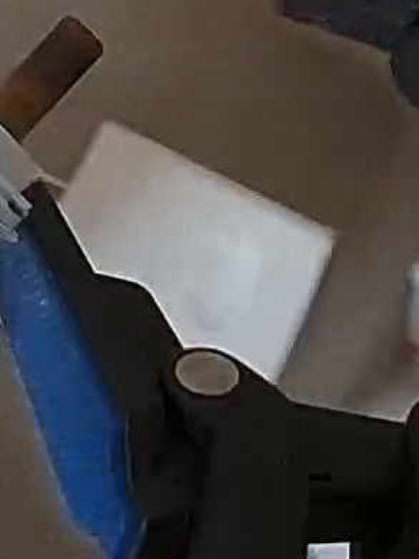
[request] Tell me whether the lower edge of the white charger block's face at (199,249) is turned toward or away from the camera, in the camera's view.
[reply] toward the camera
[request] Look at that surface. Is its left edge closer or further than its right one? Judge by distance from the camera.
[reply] closer
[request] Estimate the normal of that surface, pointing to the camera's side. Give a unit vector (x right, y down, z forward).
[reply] x=0.27, y=-0.27, z=-0.92
